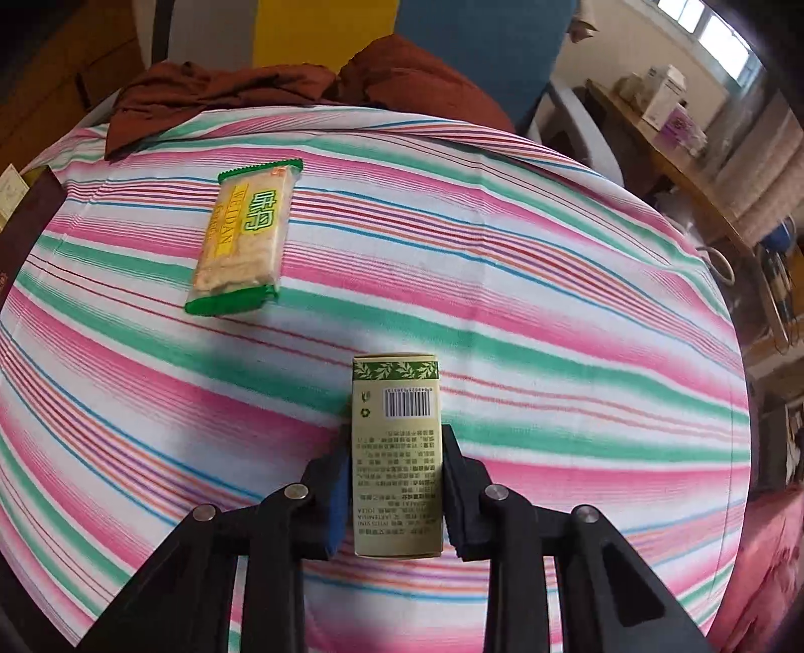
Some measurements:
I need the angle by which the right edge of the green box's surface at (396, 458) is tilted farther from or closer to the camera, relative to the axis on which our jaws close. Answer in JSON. {"direction": "closer", "degrees": 2}
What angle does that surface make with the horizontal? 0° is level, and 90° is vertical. 9 degrees
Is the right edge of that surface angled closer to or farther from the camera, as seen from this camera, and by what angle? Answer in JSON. {"direction": "closer", "degrees": 1}
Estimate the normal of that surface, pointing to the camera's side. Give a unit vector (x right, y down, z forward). x=-0.01, y=-0.38, z=-0.92
